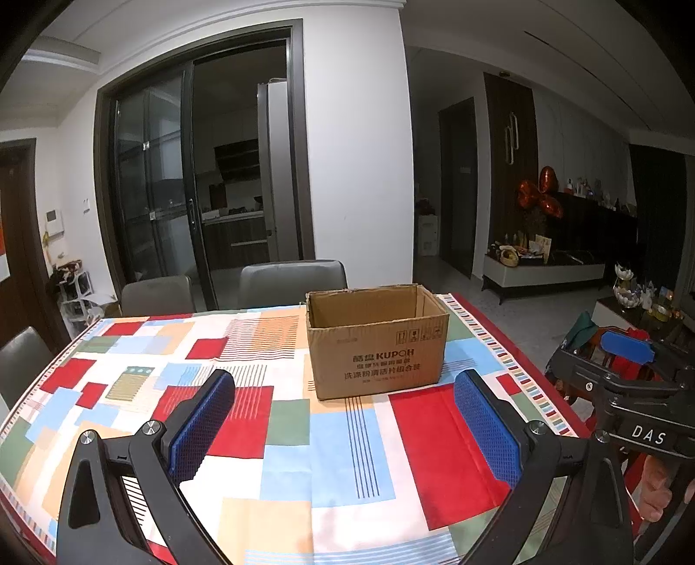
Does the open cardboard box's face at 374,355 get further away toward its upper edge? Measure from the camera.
no
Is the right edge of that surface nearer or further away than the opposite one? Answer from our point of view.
further away
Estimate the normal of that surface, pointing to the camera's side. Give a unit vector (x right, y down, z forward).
[0.12, 0.36, -0.93]
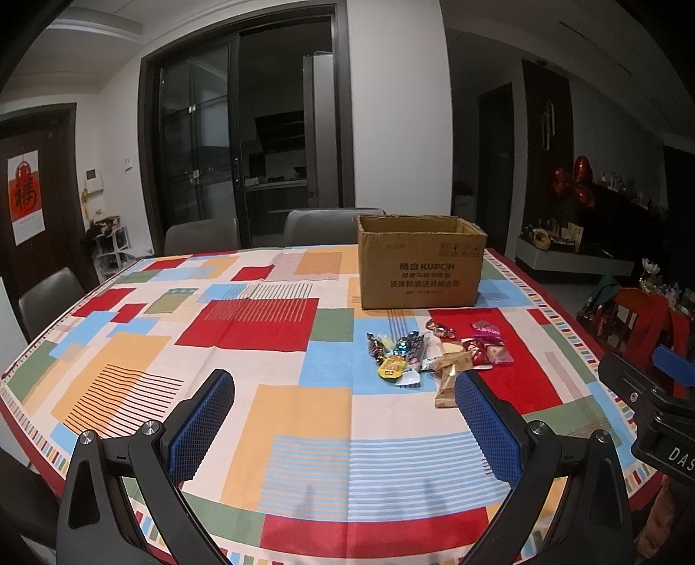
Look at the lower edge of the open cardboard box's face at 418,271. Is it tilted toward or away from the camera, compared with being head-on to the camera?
away from the camera
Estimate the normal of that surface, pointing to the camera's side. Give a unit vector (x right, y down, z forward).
[-0.02, 0.45, -0.89]
